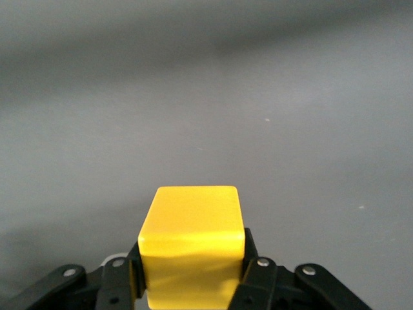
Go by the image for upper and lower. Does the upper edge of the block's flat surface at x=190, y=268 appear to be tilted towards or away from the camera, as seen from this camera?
towards

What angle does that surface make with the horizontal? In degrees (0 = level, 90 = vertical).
10 deg

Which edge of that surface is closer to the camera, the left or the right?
right

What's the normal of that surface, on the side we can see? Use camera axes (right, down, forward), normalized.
[-0.07, 0.30, -0.95]

